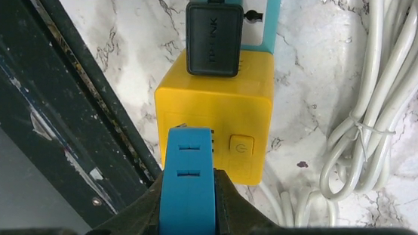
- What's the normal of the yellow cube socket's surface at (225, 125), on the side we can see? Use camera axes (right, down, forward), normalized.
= (-0.19, 0.50, -0.85)
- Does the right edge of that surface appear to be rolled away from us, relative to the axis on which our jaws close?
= no
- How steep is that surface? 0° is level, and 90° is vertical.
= 2 degrees
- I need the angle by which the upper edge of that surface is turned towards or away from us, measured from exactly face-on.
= towards by 32 degrees
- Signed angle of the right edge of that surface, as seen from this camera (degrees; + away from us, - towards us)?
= -10
